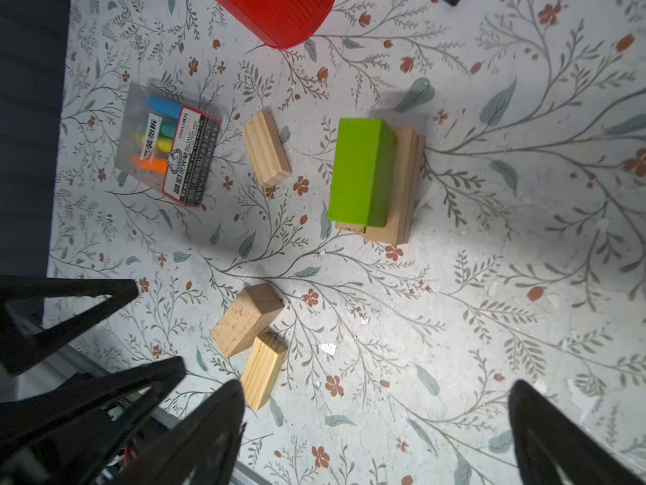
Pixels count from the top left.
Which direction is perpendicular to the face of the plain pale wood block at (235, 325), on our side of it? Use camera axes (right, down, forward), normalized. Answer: [-0.54, 0.02, -0.84]
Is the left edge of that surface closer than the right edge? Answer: no
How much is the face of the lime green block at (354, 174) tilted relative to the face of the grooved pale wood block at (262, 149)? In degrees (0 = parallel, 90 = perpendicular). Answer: 1 degree
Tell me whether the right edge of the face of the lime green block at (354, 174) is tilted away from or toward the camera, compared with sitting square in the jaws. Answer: toward the camera
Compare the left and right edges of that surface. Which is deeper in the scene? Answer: the left edge
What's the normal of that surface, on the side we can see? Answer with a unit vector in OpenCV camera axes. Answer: [-0.54, 0.02, -0.84]
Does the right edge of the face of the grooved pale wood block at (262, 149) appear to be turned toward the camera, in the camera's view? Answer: yes
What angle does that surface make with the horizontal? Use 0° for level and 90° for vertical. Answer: 1 degree
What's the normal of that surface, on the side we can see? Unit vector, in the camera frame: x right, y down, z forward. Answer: [-0.53, 0.01, -0.85]
